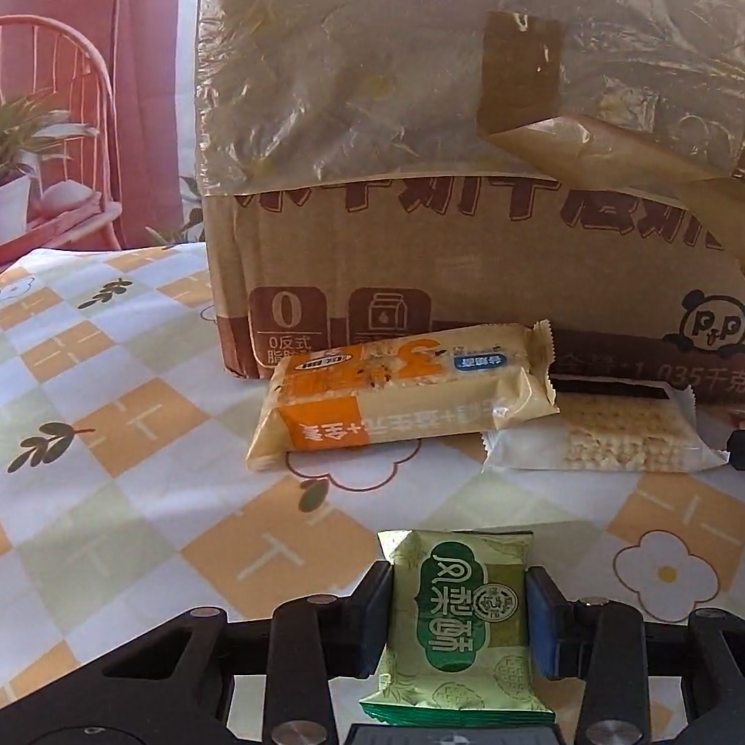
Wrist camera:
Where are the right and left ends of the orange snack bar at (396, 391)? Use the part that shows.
(557, 365) and (237, 422)
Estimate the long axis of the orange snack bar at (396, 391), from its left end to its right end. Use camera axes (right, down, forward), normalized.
(0.97, -0.18, -0.17)
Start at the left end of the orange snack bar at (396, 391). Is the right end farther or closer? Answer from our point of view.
Closer.
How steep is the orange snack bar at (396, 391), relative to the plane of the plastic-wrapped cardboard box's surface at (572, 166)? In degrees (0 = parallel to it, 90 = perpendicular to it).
1°.
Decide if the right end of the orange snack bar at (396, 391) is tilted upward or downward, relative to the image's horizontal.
Up.
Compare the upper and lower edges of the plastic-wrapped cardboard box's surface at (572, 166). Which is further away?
Lower.
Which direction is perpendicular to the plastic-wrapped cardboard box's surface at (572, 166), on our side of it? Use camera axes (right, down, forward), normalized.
(-0.06, 0.57, -0.82)
